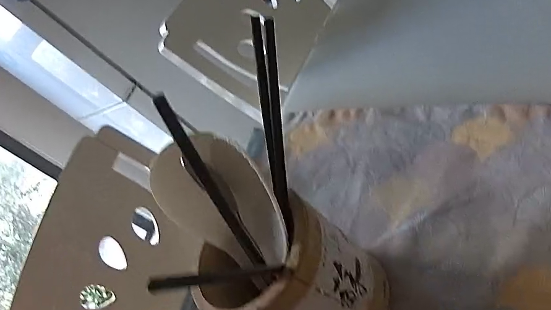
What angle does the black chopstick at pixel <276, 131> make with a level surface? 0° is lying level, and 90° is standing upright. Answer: 58°
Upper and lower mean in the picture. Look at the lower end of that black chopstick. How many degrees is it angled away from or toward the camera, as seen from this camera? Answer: Away by 36°
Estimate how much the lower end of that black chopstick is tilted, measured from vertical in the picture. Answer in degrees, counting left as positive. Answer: -5
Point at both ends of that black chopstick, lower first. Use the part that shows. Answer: <287, 245> and <268, 17>
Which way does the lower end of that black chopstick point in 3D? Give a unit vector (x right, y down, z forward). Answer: x=0.08, y=0.81, z=0.58
